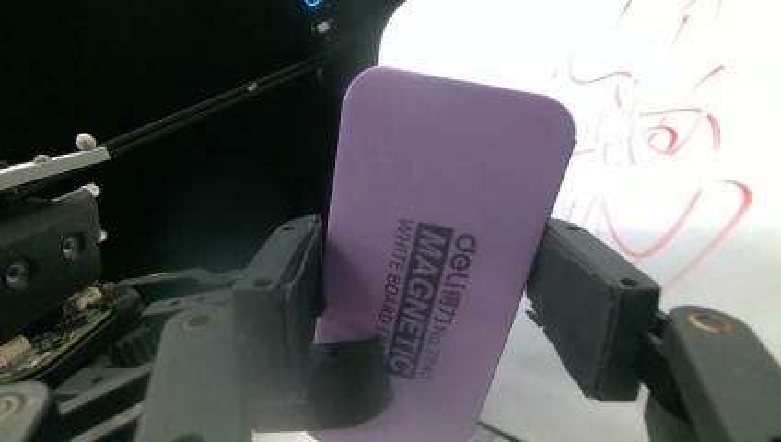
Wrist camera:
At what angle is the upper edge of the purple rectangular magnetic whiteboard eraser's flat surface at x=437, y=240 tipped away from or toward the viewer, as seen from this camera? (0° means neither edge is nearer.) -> Toward by 16°
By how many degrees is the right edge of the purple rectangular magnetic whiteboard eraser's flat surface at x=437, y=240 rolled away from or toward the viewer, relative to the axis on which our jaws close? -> Toward by 6°
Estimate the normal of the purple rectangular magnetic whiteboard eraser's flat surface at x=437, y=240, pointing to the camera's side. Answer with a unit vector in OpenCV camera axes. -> x=-0.09, y=0.23, z=-0.97
